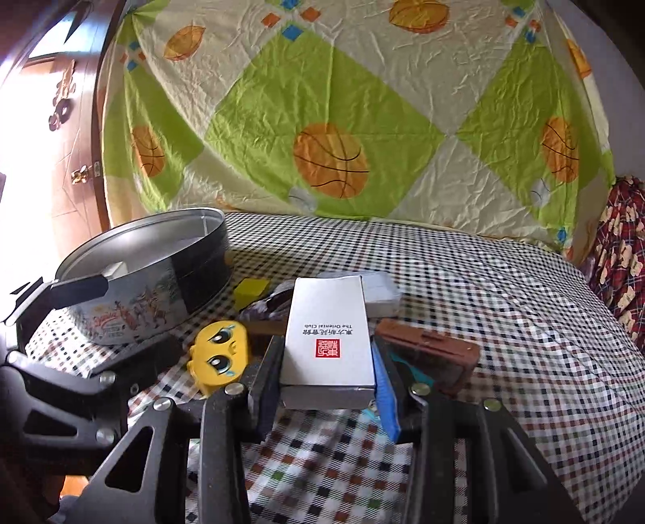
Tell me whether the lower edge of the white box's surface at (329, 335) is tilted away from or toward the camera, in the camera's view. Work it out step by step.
Normal (right, down, forward): x=-0.03, y=-0.82, z=-0.57
Result: Toward.
